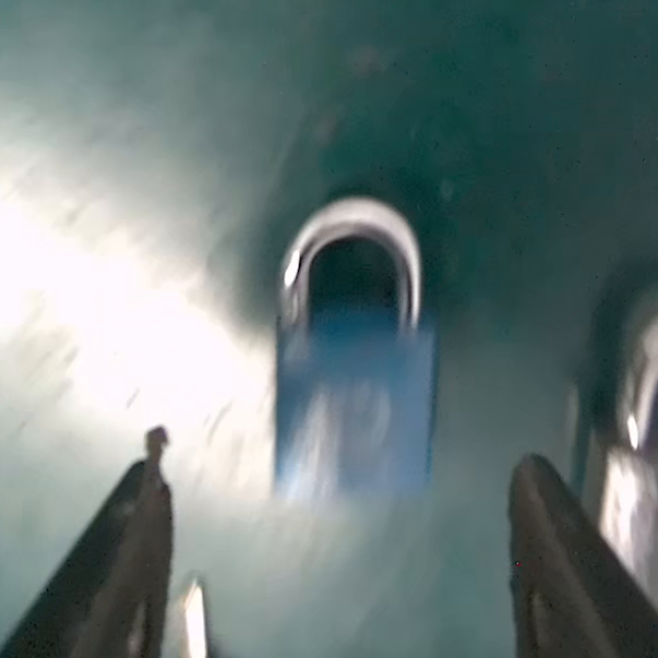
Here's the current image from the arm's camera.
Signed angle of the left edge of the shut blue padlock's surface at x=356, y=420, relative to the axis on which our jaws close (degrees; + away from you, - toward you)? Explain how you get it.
Normal (right, down, forward): [-0.02, 0.43, -0.90]
Line between the fingertips: [1.00, 0.00, -0.01]
Result: 1
